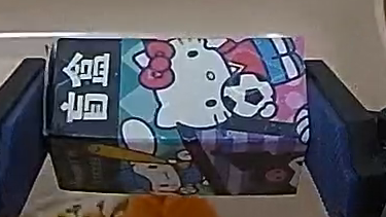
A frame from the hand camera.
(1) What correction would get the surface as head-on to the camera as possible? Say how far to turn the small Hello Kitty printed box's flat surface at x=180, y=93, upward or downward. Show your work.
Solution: Normal (right, down, forward): x=0.01, y=-0.56, z=-0.83
Result: turn it 35 degrees down
